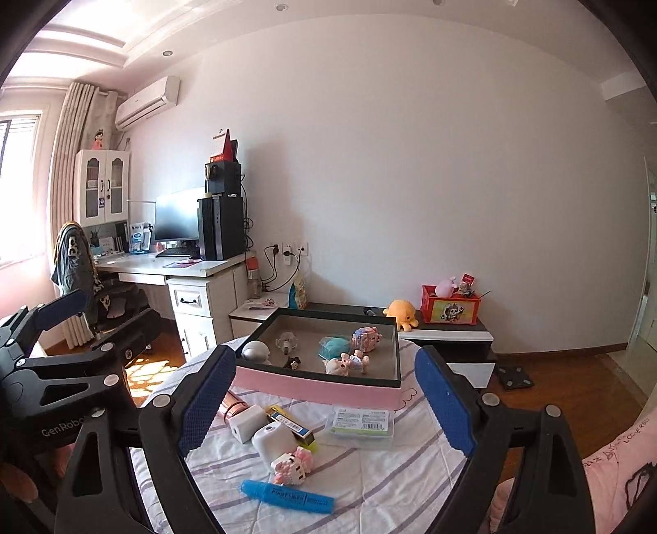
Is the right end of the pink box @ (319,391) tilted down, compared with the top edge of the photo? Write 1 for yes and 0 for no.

1

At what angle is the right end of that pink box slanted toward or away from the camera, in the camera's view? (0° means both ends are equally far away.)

toward the camera by 11 degrees

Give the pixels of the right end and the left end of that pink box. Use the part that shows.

(404,400) and (235,374)

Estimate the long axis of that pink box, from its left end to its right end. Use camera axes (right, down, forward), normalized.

[0.98, 0.06, -0.19]

